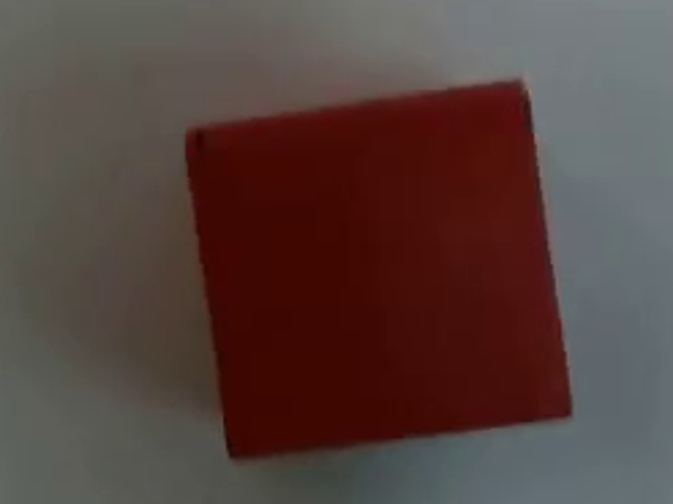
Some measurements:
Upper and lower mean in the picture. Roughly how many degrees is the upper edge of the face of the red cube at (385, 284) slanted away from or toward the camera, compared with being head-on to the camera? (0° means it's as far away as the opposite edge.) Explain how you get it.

Normal (right, down, forward): [0.07, 0.00, -1.00]
Result: Toward by 1°

